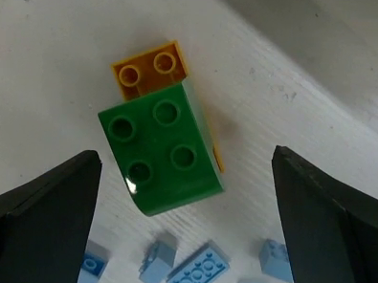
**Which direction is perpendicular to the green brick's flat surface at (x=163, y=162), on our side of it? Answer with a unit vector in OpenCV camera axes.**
[0.03, 0.32, -0.95]

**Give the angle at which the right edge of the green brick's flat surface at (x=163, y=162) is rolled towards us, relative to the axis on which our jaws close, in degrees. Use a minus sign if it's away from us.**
-3

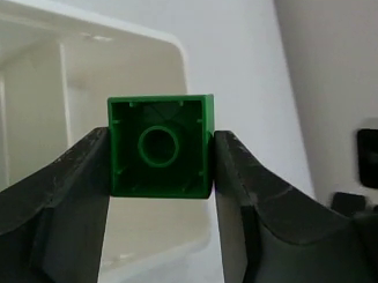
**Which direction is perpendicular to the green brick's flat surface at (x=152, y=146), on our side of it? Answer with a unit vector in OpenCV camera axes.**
[-0.10, -0.05, -0.99]

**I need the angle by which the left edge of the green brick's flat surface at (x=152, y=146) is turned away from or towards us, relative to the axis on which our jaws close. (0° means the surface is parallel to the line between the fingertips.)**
6° away

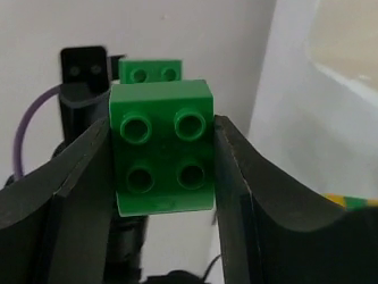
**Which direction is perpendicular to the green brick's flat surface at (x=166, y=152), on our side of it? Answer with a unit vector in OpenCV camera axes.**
[0.02, 0.30, -0.95]

